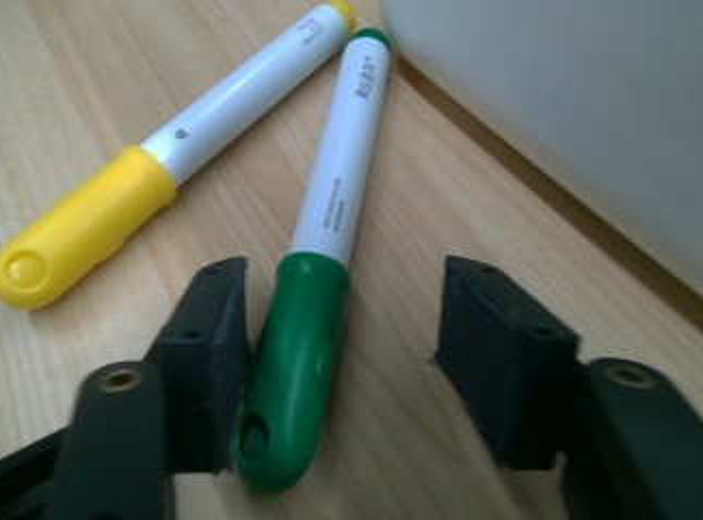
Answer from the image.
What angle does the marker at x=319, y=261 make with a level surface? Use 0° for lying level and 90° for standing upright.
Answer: 0°
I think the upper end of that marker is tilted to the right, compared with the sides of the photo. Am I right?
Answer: yes
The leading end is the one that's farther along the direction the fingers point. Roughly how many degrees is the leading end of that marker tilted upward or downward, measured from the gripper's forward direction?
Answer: 42° upward
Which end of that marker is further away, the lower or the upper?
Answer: the upper end
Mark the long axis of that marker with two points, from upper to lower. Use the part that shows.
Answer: x=375, y=29 and x=262, y=491
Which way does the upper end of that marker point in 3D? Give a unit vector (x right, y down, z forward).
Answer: (0.17, -0.84, 0.51)
